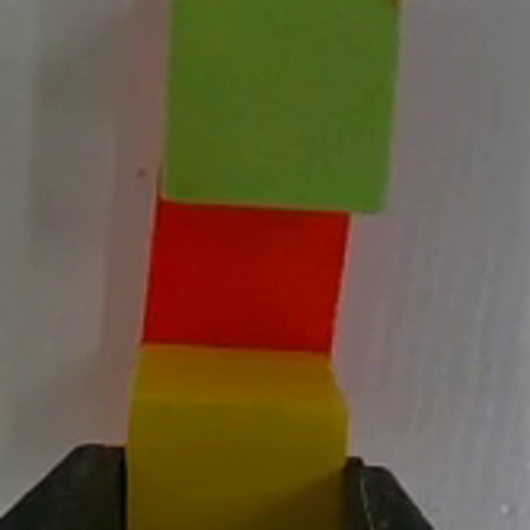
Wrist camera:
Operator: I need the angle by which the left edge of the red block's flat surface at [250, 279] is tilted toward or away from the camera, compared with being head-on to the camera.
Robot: toward by 1°
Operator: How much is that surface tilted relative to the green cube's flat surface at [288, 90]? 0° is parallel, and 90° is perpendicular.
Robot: 3°
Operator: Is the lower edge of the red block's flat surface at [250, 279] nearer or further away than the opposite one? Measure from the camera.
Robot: further away
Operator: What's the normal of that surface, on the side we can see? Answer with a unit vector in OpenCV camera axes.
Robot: (0.02, 0.15, -0.99)
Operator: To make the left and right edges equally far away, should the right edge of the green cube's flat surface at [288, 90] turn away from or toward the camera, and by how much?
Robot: turn it toward the camera by 3°
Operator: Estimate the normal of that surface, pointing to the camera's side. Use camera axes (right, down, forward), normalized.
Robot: (0.03, 0.20, -0.98)
